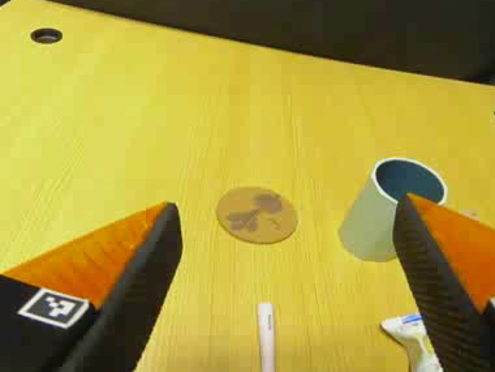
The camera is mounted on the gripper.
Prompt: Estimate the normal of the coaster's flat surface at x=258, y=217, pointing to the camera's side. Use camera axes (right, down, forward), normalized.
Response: x=0.21, y=-0.65, z=-0.73

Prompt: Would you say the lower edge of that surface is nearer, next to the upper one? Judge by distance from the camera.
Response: Yes.

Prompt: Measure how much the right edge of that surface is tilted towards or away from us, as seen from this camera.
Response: 16° away from us.

